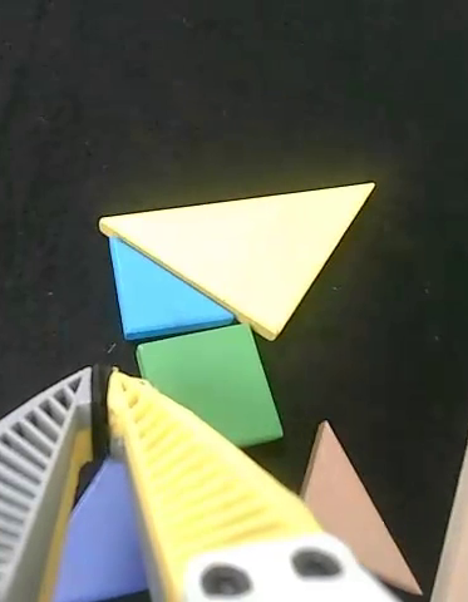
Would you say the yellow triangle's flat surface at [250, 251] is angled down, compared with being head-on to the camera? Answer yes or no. No.
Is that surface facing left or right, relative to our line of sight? Right.
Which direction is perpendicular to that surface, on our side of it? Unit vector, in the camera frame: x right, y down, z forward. x=0.21, y=-0.38, z=-0.90
